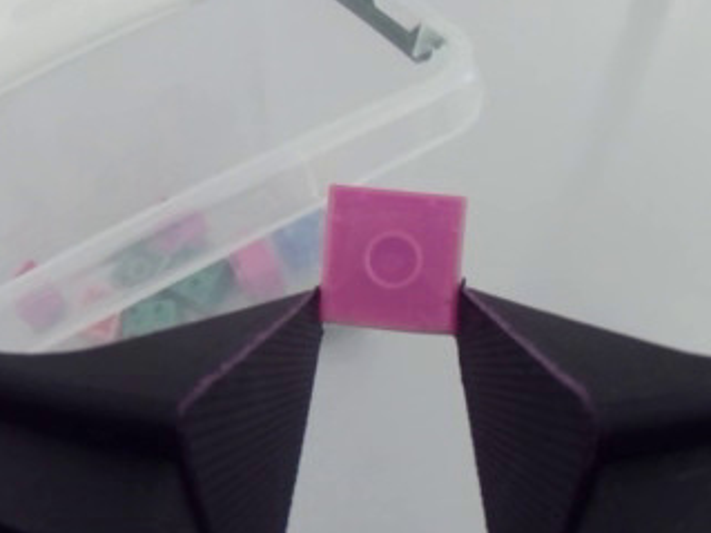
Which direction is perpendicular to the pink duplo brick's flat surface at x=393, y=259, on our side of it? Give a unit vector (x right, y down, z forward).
x=-0.08, y=0.07, z=-0.99

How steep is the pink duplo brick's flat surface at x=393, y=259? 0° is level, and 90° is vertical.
34°

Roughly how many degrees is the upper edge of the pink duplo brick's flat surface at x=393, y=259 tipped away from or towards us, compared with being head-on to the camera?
Towards by 3°

